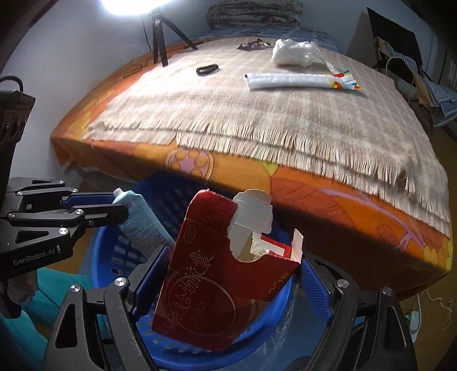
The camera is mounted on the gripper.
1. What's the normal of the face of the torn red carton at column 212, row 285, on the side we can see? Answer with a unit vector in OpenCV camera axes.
[-0.05, 0.02, -1.00]
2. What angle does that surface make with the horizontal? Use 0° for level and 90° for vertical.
31°.
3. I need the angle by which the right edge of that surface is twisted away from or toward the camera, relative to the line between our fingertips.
Toward the camera by 3°.
